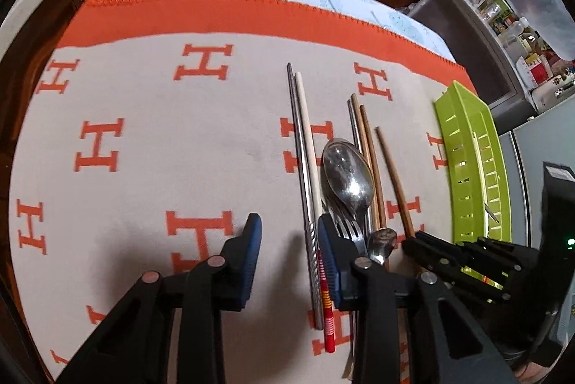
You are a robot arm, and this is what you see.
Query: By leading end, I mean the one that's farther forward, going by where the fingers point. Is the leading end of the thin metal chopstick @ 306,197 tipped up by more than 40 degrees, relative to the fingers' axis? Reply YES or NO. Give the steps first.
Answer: Ends: upper 289,63; lower 319,330
Axis, lower to upper (right, down, forward): x=-0.10, y=-0.98, z=0.16
Fingers: x=-0.02, y=-0.38, z=0.93
Result: YES
